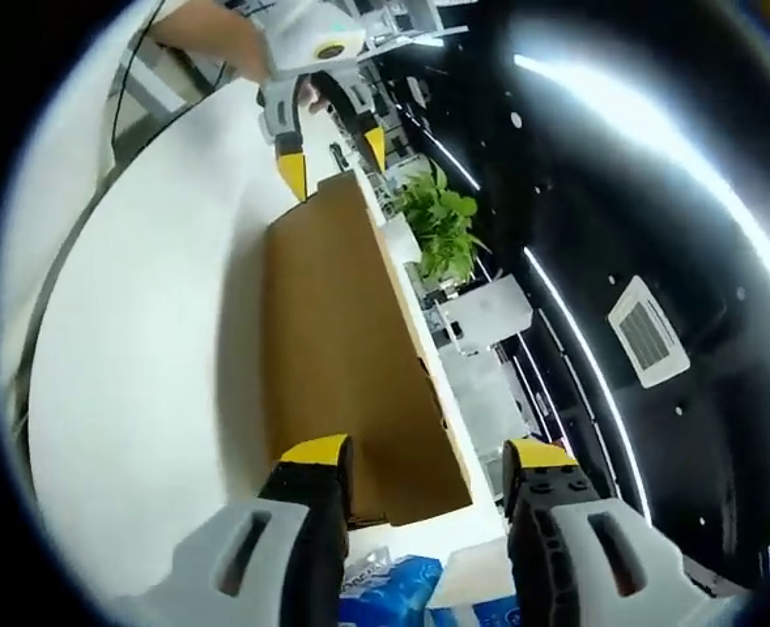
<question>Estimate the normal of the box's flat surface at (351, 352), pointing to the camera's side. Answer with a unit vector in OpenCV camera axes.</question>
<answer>[-0.44, -0.40, -0.80]</answer>
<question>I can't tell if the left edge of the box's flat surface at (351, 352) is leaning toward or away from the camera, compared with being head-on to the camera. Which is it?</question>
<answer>Away</answer>
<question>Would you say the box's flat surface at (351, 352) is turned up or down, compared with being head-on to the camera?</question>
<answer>Up</answer>
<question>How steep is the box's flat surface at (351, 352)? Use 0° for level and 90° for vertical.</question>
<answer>88°</answer>
